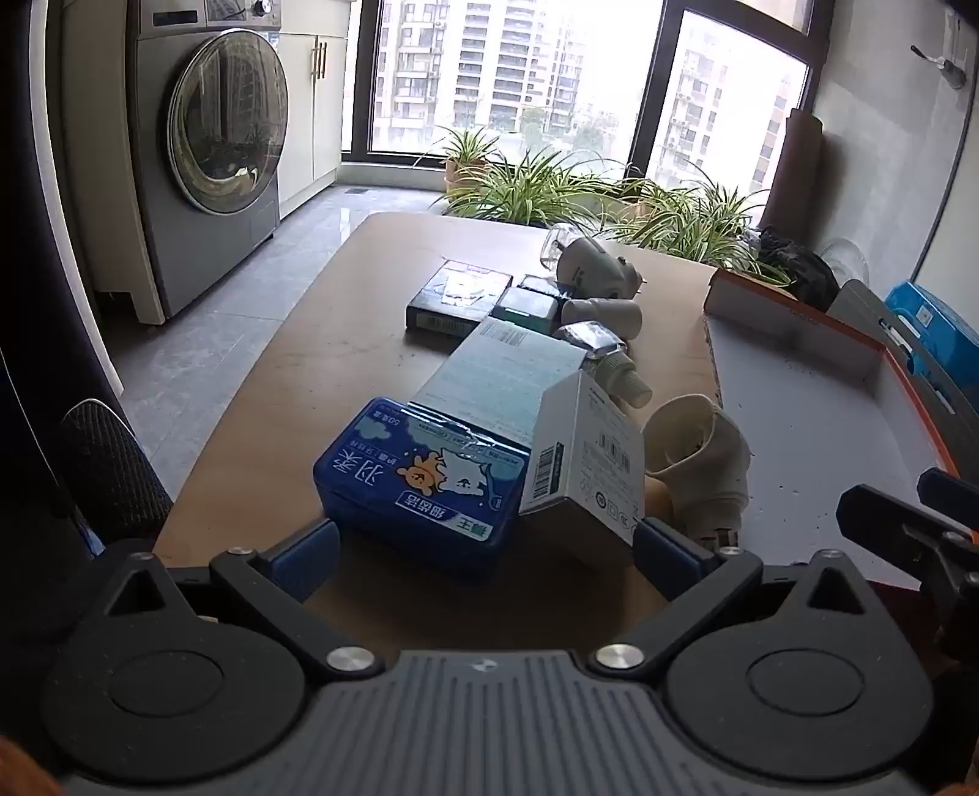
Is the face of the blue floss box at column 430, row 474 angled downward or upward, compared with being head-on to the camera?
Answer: up
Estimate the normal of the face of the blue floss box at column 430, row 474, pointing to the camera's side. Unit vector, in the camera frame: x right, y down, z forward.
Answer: (0.12, -0.74, -0.67)
